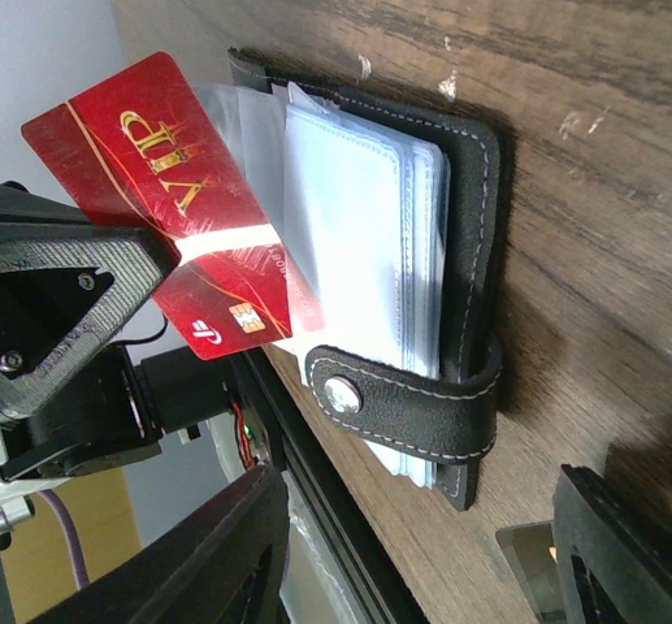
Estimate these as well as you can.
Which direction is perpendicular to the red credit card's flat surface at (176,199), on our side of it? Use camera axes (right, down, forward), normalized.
(-0.22, 0.58, -0.79)
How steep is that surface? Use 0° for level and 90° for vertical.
51°.
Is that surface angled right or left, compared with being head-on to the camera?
Left.
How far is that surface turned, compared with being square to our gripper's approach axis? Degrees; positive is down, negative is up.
10
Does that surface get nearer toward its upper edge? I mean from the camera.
Yes.
